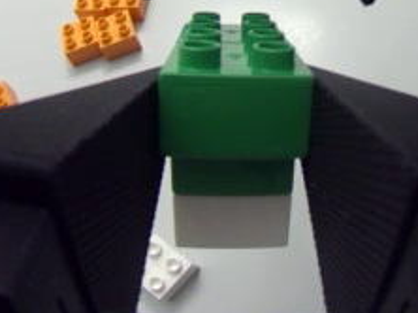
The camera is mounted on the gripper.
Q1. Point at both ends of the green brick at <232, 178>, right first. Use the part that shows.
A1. <293, 175> and <171, 177>

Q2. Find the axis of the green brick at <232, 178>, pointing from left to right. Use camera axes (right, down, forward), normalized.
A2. (1.00, 0.00, -0.08)

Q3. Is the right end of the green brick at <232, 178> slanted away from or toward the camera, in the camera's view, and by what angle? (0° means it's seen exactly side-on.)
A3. toward the camera by 1°

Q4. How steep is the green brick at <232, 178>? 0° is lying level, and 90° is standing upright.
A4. 7°

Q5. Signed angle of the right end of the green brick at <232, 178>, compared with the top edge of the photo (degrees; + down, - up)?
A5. -1

